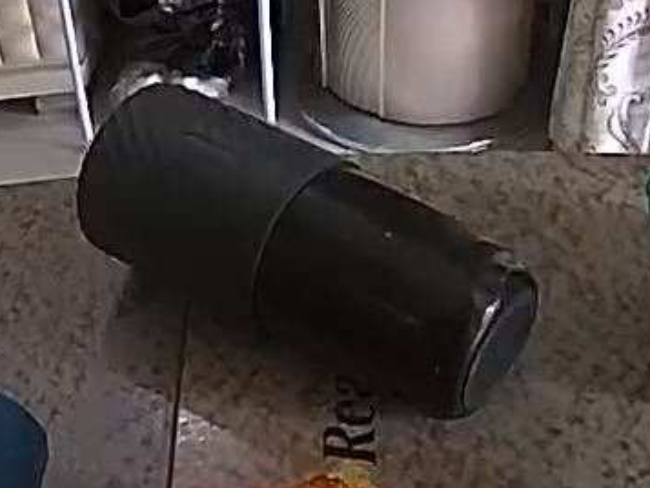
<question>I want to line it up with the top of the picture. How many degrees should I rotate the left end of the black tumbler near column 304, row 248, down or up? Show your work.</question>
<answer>Ends: left column 90, row 143; right column 516, row 359
Result: turn it down by 27 deg</answer>
